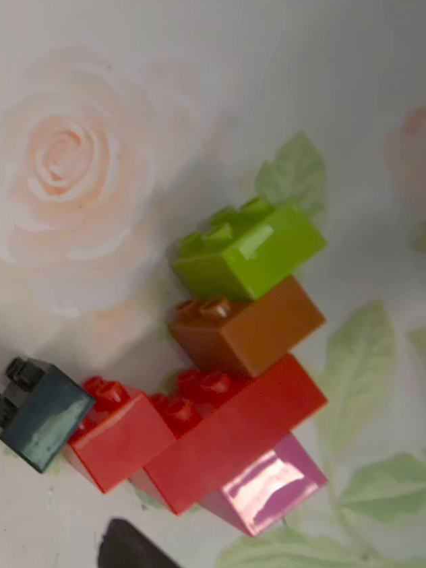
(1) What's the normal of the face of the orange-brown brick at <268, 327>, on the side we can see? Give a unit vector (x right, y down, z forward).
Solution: (0.53, -0.08, -0.84)
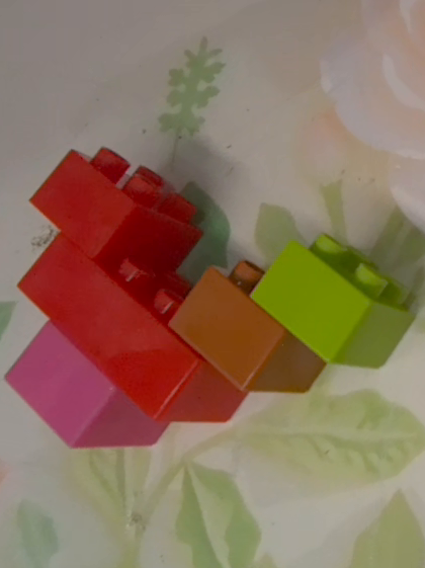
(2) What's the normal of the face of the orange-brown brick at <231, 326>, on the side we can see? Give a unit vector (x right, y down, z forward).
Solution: (-0.57, -0.15, -0.81)
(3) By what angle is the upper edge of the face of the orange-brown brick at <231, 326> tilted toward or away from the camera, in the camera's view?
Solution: Away by 7°.
